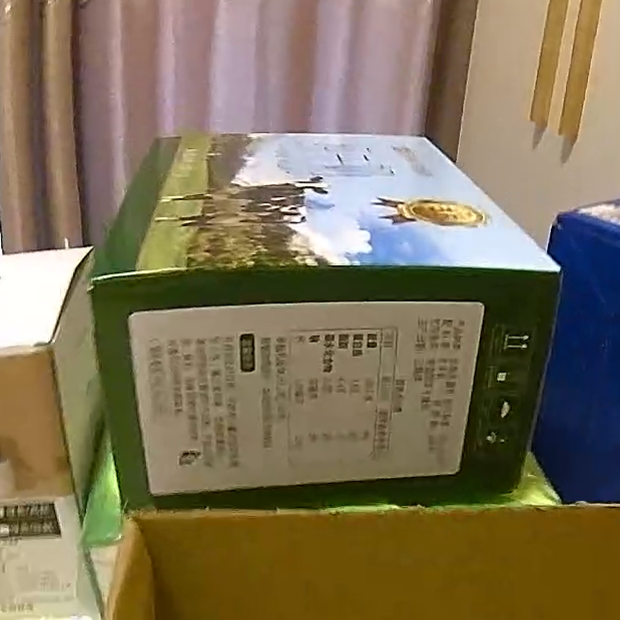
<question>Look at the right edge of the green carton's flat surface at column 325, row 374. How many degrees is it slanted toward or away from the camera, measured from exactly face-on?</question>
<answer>Away from the camera by 7°</answer>
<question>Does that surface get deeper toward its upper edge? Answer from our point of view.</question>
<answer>No</answer>
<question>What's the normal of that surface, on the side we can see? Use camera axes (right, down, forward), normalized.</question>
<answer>(0.09, 0.39, -0.92)</answer>
